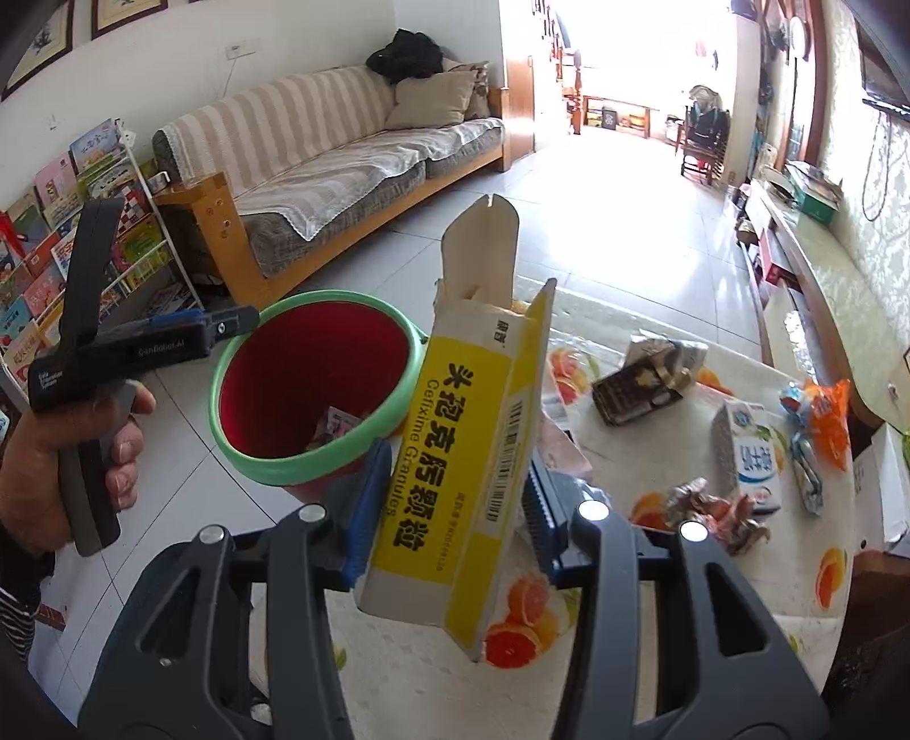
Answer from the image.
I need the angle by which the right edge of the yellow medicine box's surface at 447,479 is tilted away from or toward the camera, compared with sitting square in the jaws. away from the camera by 2 degrees
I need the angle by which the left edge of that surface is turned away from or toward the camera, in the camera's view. toward the camera by 1 degree
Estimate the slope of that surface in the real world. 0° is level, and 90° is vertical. 28 degrees
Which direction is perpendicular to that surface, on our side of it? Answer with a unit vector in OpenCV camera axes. [0.05, -0.23, -0.97]
